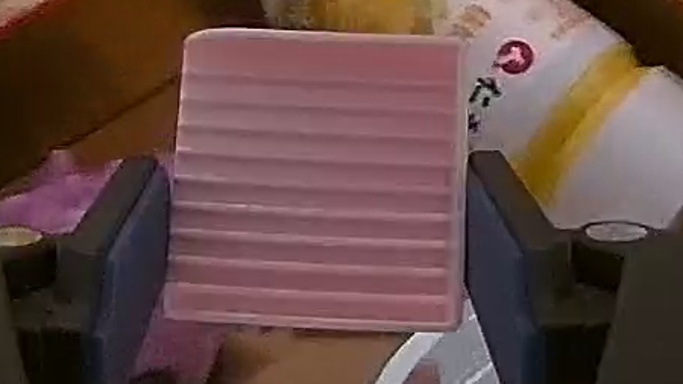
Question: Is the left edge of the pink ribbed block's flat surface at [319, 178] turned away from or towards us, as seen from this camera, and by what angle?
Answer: 5 deg away from us

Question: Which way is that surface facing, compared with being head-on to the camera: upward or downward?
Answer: Upward

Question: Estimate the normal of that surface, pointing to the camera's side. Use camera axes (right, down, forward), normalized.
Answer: [-0.07, -0.15, -0.99]

